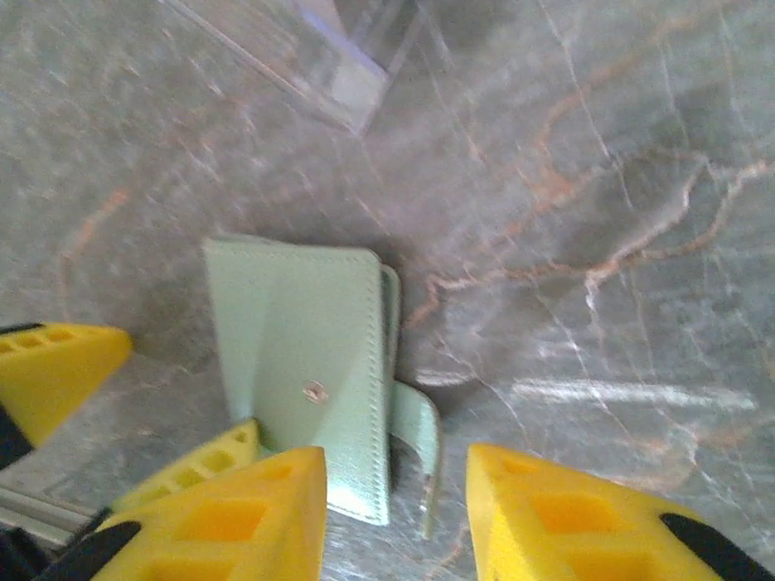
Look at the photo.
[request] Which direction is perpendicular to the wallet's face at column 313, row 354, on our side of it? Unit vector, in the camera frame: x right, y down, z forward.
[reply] (-0.47, 0.24, -0.85)
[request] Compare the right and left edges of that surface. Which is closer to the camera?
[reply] right
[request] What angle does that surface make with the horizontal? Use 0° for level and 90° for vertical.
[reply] 1°
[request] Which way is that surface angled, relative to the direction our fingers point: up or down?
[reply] up
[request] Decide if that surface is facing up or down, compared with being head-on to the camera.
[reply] down
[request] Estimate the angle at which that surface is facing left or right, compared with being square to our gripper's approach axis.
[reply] left by 28°
